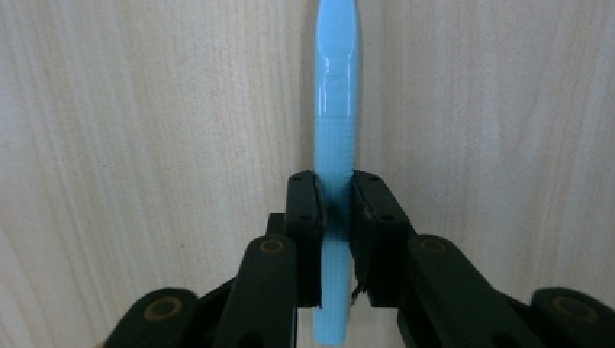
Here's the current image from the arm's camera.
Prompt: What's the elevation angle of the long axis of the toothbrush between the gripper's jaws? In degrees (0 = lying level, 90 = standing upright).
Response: 1°

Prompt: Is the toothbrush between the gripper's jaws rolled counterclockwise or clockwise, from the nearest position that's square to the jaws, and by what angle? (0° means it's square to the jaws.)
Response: 2° counterclockwise

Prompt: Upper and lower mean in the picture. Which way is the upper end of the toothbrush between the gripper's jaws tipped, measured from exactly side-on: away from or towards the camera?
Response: Towards

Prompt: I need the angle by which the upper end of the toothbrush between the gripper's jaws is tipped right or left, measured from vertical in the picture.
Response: 1° left

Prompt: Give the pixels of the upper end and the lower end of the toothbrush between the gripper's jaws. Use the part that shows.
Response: (334, 0) and (337, 345)

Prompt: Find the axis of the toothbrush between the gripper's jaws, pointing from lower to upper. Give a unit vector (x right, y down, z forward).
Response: (-0.03, -0.97, -0.26)

